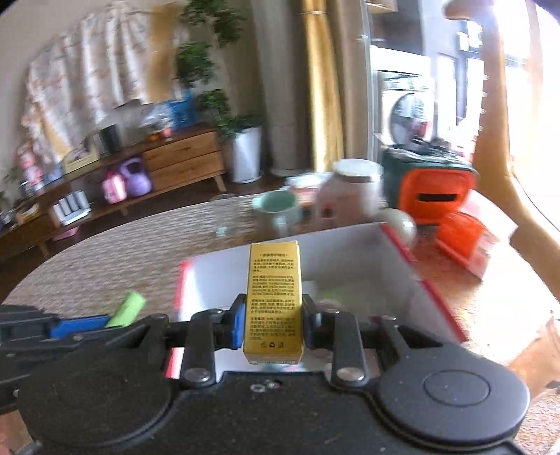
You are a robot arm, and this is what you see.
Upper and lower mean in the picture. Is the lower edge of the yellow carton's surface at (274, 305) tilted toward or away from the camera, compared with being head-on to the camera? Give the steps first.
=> Normal (right, down, forward): x=-0.03, y=-0.63, z=-0.78
Result: Toward.
